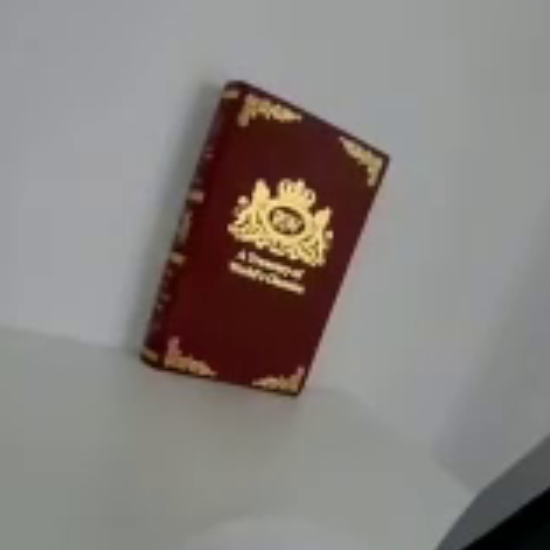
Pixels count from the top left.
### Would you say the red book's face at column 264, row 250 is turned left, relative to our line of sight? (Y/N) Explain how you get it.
Normal (right, down, forward): x=0.37, y=0.17, z=-0.91
Result: N

